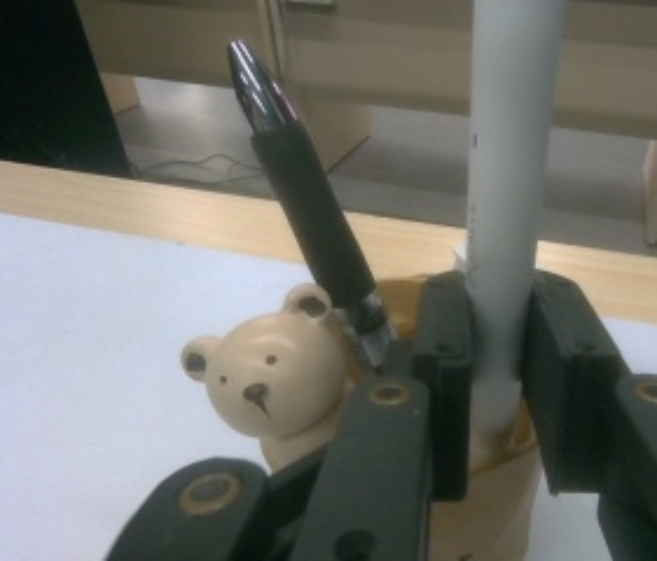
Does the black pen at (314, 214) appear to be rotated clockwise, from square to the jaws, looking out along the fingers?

No.

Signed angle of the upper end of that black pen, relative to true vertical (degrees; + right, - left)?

-18

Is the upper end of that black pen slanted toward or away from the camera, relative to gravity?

Away.

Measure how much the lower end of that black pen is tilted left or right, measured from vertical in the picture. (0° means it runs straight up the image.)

Right by 25 deg.

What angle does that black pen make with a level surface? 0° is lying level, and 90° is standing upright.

65 deg.

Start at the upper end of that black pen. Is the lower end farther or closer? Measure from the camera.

Farther.

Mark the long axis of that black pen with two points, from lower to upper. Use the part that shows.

(385, 364) and (234, 42)

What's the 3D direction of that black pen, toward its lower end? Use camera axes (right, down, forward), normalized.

[0.41, 0.87, 0.27]

